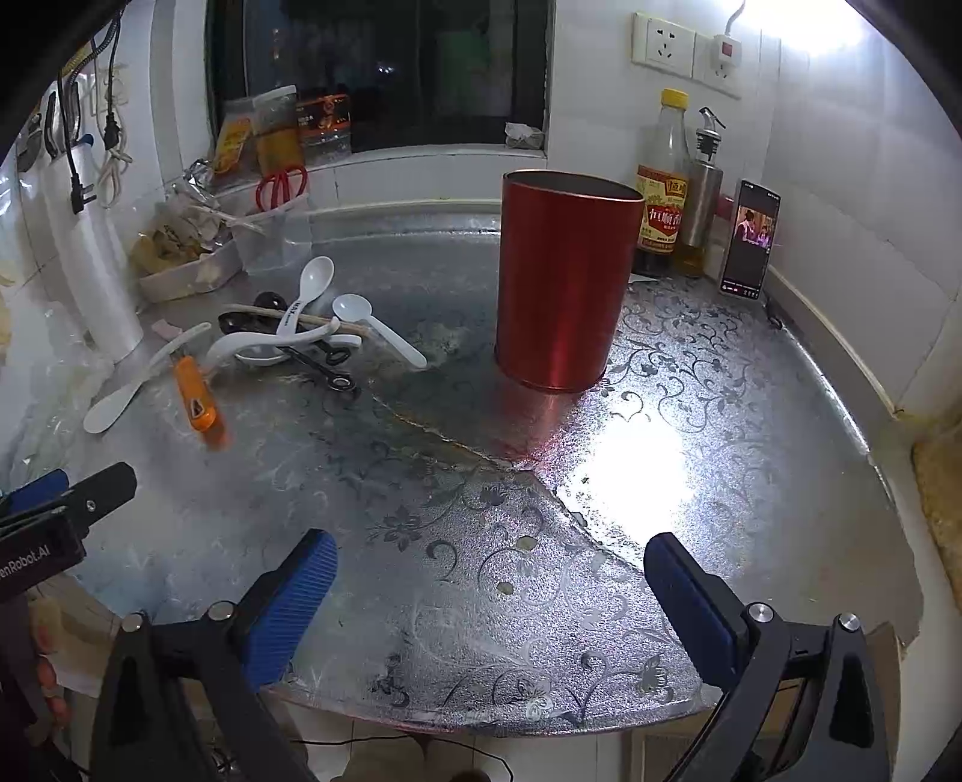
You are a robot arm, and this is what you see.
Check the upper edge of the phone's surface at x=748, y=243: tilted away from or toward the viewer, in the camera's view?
Toward.
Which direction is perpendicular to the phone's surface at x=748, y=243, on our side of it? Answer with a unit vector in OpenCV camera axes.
x=-0.05, y=0.57, z=-0.82
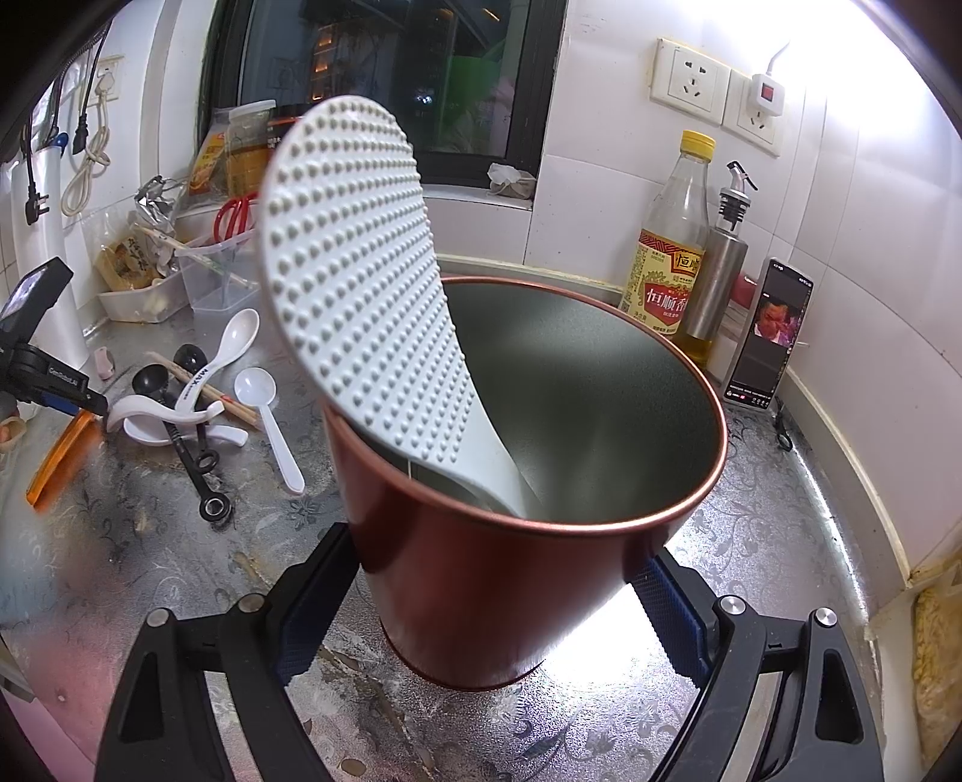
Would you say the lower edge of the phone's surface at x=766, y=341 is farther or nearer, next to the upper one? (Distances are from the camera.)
Farther.
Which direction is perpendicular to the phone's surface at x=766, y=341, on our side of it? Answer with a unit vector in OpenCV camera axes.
x=-0.11, y=0.46, z=-0.88
